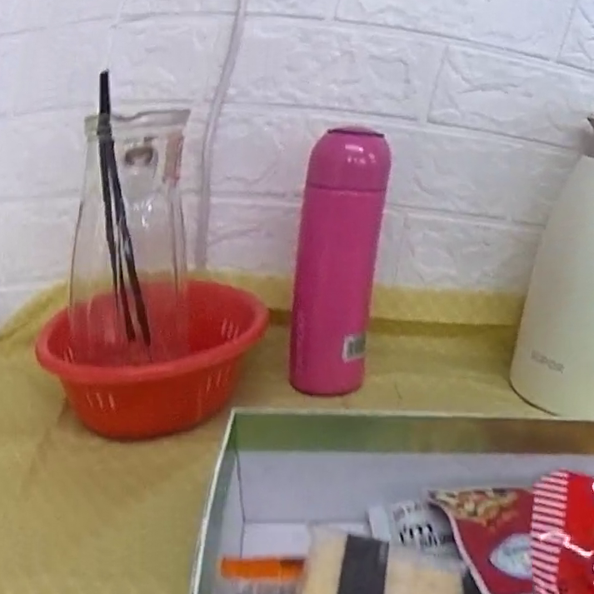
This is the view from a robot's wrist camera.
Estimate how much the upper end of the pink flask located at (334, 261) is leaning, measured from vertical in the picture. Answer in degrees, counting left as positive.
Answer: -7
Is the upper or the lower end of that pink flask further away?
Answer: Lower
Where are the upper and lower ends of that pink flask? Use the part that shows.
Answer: (356, 128) and (323, 396)
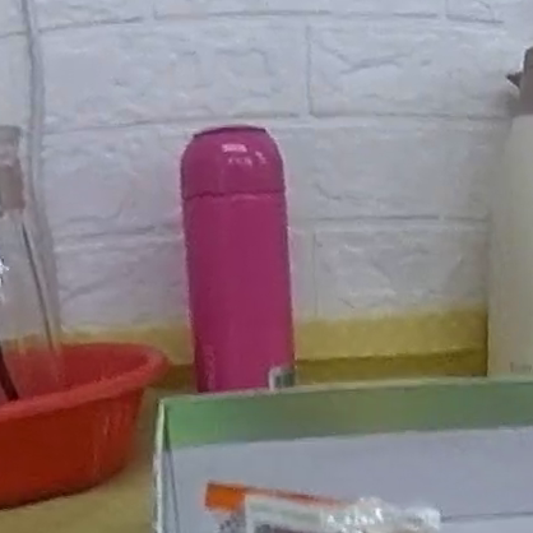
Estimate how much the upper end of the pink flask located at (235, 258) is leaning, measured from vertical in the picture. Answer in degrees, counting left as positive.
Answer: 6
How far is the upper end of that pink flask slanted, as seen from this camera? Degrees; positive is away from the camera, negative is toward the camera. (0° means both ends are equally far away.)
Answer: -3
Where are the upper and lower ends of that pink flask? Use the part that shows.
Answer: (222, 127) and (249, 390)
